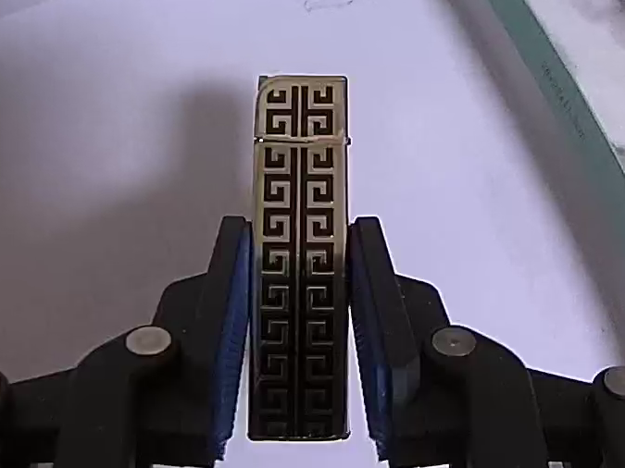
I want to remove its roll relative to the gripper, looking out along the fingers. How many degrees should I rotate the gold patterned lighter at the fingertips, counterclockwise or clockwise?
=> turn it 1 deg counterclockwise
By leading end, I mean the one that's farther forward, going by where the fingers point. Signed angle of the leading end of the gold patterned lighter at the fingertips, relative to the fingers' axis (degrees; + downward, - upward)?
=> -54
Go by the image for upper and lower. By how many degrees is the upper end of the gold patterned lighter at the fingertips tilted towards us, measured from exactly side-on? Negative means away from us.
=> -4
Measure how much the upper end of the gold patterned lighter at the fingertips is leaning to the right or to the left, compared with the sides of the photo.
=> 1 deg to the right
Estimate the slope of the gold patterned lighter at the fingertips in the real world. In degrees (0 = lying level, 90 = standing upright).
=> 7 deg
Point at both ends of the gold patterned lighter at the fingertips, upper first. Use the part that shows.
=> (301, 75) and (295, 441)
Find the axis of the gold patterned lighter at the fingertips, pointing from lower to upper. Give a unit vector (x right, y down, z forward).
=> x=0.01, y=-0.99, z=0.10
